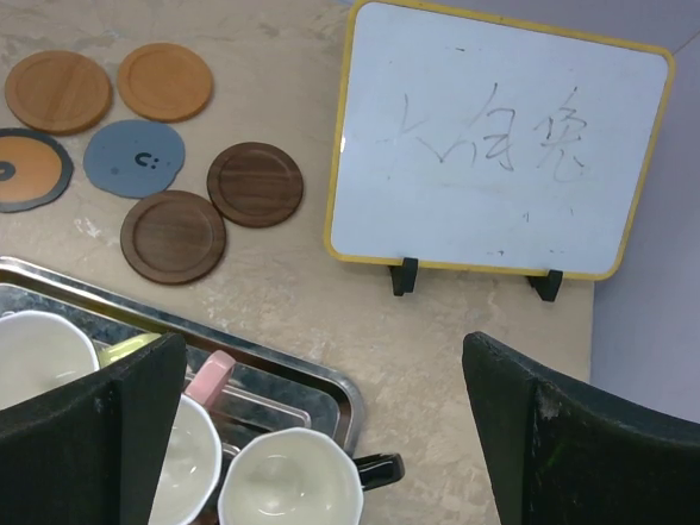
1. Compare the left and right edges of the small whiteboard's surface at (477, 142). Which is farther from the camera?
the right edge
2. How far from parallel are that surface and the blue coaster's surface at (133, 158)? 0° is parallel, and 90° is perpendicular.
34 degrees
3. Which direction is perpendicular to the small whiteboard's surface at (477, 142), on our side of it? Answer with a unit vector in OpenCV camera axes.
[0.21, 0.23, -0.95]
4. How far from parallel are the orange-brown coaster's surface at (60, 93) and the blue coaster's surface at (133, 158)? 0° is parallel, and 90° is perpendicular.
1 degree
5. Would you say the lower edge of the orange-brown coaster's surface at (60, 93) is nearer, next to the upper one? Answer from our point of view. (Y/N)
Y
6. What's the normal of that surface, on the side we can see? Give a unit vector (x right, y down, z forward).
[0.21, -0.34, -0.92]
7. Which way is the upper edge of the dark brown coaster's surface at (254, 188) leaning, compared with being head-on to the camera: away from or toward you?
away from me
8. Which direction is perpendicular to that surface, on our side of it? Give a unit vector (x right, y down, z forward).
[0.23, -0.35, -0.91]
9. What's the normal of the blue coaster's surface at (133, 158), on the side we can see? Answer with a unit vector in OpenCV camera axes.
[0.23, -0.34, -0.91]
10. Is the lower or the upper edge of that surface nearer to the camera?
the lower edge
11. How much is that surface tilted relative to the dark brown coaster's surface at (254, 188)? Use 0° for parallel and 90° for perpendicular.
0 degrees
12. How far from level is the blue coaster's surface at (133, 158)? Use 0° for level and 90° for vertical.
0 degrees
